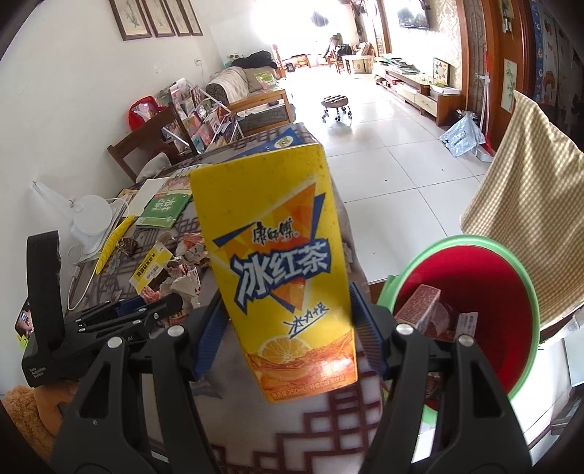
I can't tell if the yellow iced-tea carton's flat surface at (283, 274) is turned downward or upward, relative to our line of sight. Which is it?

down

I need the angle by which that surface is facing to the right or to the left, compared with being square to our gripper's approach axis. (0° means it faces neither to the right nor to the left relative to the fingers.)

right by 7°

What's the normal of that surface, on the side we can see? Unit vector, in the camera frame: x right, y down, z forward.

(0.13, 0.20, -0.97)

